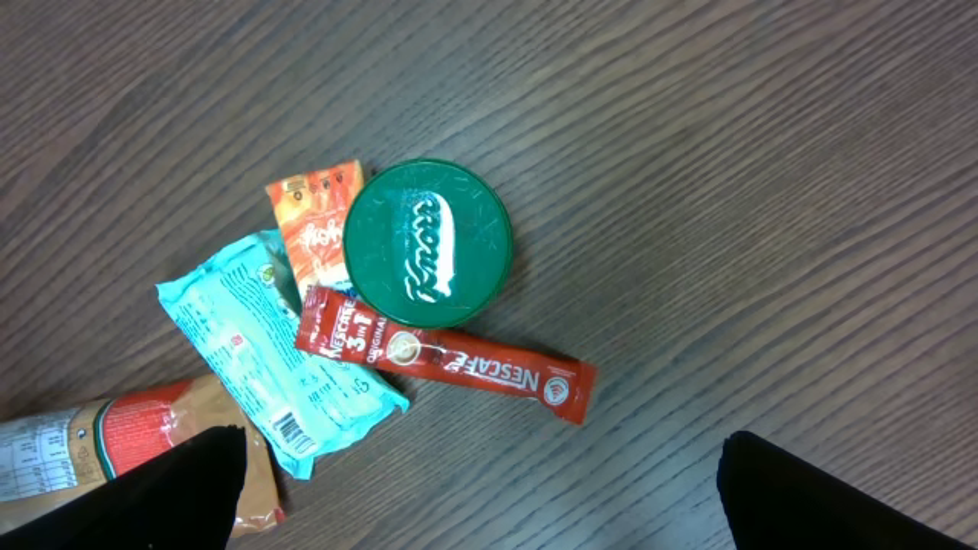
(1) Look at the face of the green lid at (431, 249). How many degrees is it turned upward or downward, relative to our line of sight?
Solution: down by 2°
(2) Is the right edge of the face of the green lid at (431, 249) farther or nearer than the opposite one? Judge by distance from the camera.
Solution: nearer
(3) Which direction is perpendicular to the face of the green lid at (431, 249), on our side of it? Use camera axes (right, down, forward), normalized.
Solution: x=-0.11, y=0.09, z=-0.99
